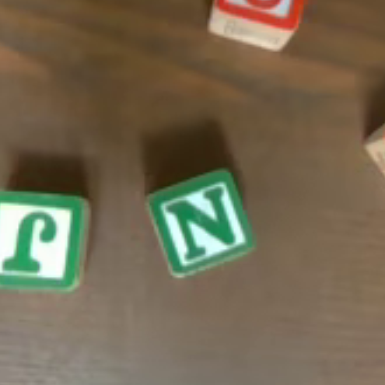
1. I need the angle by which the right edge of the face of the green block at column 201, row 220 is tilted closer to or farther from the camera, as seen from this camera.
farther by 3 deg
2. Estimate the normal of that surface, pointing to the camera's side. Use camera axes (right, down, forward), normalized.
[0.04, -0.04, -1.00]
